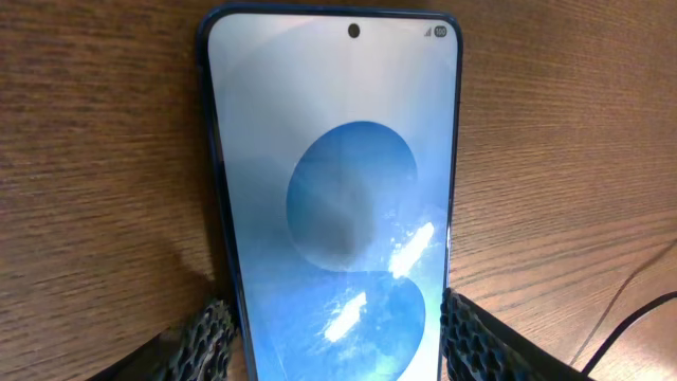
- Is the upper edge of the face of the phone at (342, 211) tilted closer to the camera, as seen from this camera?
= Yes.
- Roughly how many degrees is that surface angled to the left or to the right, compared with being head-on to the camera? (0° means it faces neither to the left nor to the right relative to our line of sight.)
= 27° right.
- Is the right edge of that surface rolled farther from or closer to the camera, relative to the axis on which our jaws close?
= Farther.
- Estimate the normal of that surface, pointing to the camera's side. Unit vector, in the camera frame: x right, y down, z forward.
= x=0.43, y=0.24, z=-0.87
